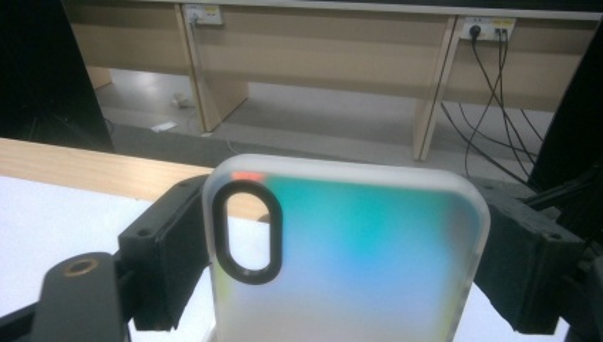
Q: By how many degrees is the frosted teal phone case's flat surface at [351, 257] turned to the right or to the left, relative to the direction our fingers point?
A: 5° left
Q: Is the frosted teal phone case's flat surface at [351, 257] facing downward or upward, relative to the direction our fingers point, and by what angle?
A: 3° down
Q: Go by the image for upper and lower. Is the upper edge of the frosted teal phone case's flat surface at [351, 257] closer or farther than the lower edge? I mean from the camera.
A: closer
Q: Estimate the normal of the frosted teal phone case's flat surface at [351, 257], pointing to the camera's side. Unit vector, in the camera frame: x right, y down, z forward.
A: x=-0.09, y=0.35, z=-0.93
